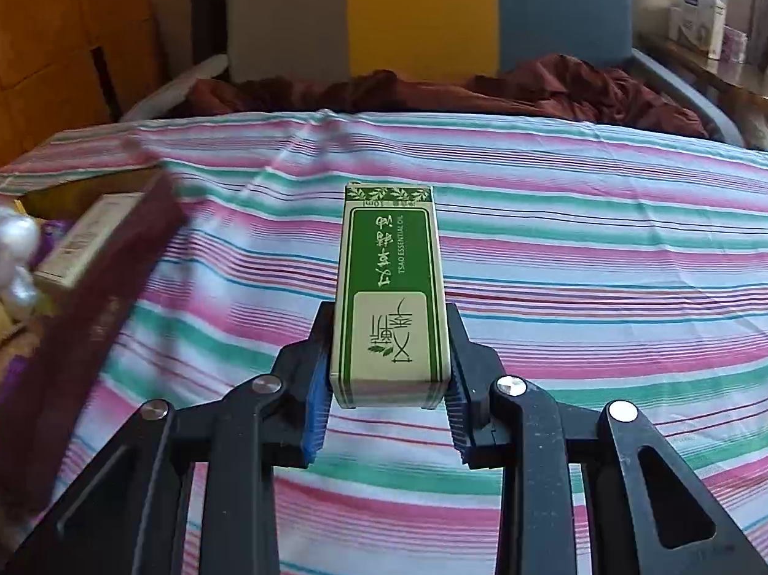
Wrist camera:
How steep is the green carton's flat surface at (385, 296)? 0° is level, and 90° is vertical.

11°

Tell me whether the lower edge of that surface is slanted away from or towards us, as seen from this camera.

towards us

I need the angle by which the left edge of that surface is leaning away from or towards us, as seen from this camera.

2° away from us

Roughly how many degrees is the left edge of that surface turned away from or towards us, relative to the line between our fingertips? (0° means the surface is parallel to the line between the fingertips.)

2° away from us

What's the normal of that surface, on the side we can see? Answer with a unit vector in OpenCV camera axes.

(-0.03, -0.51, -0.86)

